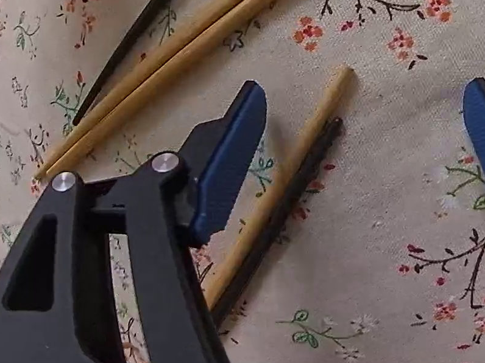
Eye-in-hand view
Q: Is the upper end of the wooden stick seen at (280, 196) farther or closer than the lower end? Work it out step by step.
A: Ends: upper (353, 70); lower (206, 316)
Axis, lower to upper (right, down, forward): (0.43, -0.77, -0.47)
Result: closer
